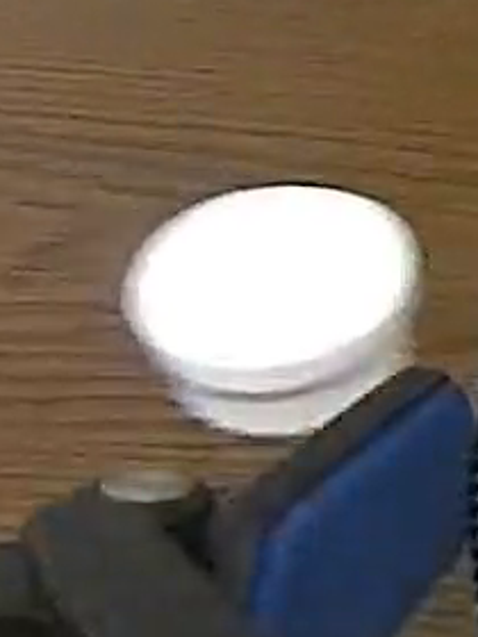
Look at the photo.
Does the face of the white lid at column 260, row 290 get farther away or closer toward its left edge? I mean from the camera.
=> farther away
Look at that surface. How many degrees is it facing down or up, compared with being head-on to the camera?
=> up by 48 deg
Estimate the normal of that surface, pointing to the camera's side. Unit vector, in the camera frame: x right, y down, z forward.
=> [-0.20, -0.72, -0.66]
